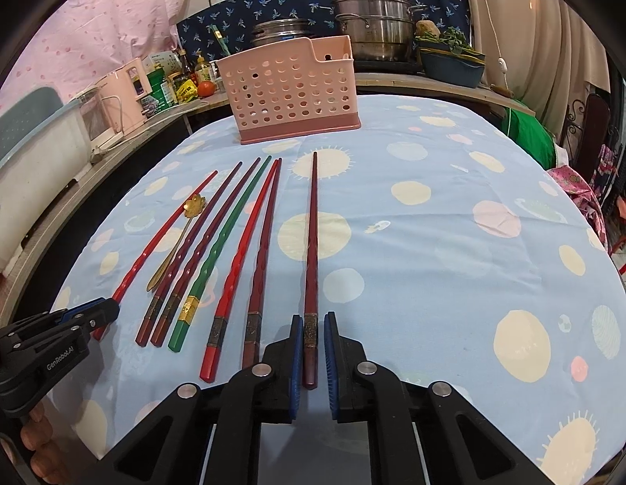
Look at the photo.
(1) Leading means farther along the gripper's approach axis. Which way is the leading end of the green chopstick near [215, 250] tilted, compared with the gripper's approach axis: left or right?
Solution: right
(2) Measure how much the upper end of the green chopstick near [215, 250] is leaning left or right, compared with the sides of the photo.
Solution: right by 26°
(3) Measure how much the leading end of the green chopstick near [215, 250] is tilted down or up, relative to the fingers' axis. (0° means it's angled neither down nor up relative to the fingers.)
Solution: up by 36°
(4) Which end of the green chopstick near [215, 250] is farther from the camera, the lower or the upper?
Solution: upper
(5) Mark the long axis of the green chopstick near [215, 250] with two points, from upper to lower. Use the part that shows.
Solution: [270, 156] and [173, 351]
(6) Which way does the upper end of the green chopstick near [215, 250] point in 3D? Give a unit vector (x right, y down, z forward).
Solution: [0.14, -0.71, 0.69]
